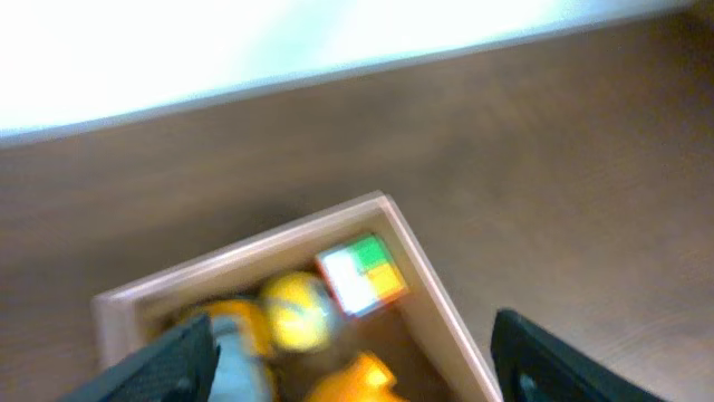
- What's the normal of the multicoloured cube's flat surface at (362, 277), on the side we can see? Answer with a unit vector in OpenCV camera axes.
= x=0.09, y=-0.45, z=-0.89
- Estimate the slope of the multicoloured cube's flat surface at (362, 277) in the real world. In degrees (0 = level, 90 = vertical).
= 2°.
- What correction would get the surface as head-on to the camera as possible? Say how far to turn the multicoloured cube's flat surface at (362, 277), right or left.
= Turn it left by 6°.
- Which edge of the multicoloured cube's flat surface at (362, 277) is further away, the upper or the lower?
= Upper.
